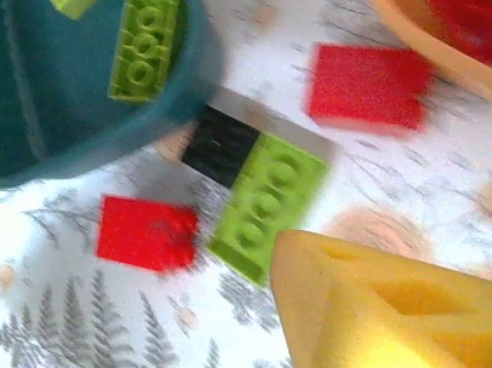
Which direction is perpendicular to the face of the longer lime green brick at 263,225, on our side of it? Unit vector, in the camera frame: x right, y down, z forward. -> x=-0.26, y=-0.11, z=-0.96
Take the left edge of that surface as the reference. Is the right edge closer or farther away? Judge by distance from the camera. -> Closer.
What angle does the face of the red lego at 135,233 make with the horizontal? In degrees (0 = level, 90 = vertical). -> 1 degree.
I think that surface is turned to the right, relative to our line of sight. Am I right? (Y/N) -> N
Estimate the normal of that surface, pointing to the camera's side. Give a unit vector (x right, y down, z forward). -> x=-0.28, y=-0.05, z=-0.96
